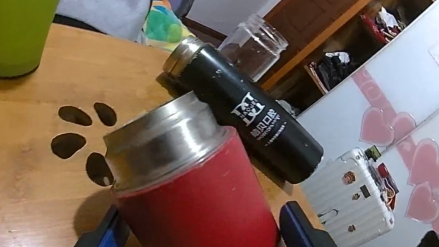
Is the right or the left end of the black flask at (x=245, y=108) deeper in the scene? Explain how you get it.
Ends: right (x=310, y=175); left (x=177, y=44)
Axis, left to right (right, down, forward): (0.72, 0.67, 0.19)
Result: Right.
